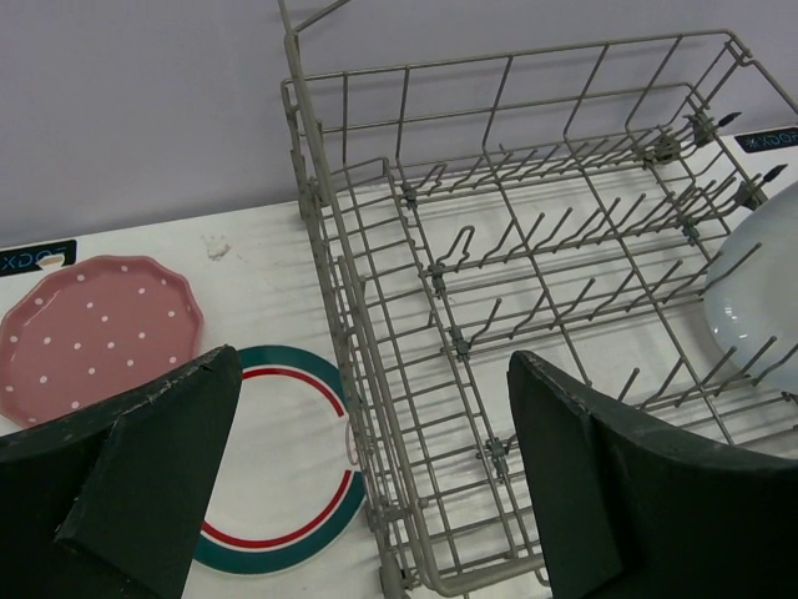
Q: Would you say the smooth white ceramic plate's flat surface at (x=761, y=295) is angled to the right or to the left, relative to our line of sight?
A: left
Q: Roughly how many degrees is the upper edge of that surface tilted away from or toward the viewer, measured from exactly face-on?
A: 6 degrees toward
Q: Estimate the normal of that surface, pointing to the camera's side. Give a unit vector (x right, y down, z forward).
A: x=-0.83, y=0.11, z=-0.55
